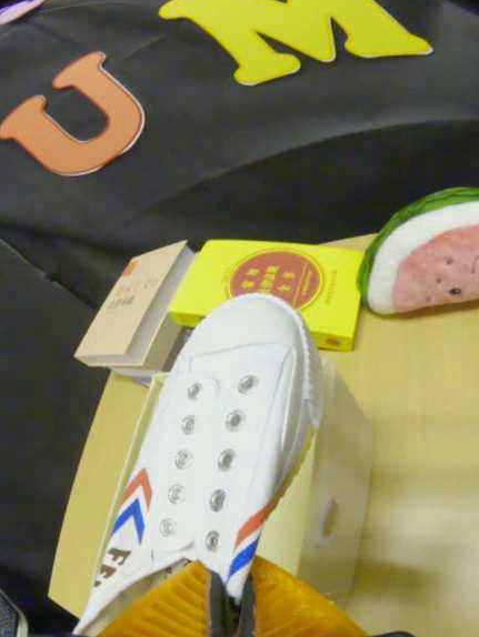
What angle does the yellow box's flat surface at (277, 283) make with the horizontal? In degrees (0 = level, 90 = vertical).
24 degrees.
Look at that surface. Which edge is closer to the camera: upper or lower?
Lower.
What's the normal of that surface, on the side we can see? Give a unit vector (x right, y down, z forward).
[-0.17, -0.56, -0.81]
